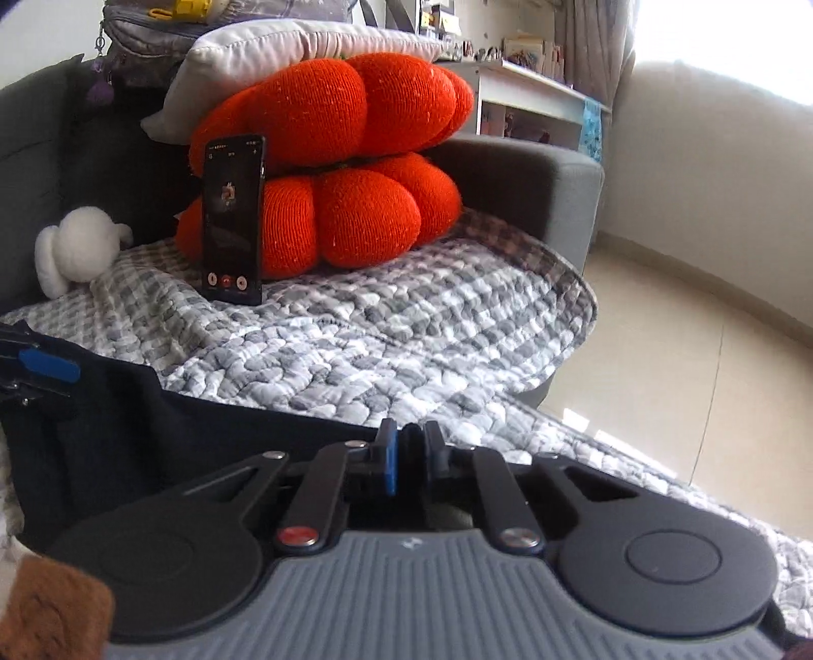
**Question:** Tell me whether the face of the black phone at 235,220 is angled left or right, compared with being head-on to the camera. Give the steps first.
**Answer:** Normal (right, down, forward): [-0.25, 0.29, -0.92]
Result: Left.

